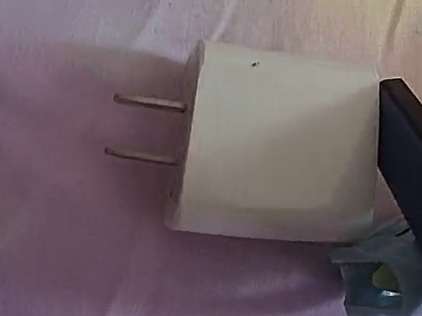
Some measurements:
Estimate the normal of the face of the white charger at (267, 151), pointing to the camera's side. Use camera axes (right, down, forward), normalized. x=0.19, y=-0.08, z=-0.98
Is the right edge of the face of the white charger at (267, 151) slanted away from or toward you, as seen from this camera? away
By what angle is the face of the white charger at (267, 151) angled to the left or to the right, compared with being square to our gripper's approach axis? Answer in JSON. {"direction": "right", "degrees": 7}
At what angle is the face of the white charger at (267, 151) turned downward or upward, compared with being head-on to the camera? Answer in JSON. {"direction": "up", "degrees": 5}
